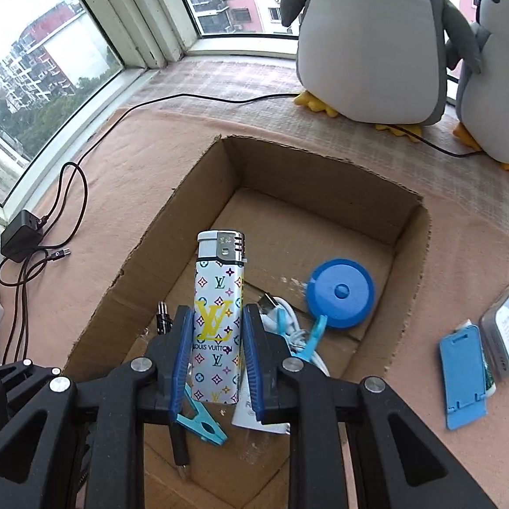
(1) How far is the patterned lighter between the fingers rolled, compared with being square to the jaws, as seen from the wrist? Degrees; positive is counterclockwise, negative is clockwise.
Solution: -3
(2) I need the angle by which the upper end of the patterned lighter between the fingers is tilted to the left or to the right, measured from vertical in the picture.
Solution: to the right by 3°
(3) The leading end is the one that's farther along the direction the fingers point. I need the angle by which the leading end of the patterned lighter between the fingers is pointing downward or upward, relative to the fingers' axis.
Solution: upward by 63°
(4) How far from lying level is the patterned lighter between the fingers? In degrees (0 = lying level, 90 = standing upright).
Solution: 12°
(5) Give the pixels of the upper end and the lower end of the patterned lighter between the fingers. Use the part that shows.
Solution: (222, 230) and (213, 403)
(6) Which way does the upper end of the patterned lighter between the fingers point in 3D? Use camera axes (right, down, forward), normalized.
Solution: [0.02, -0.98, 0.18]
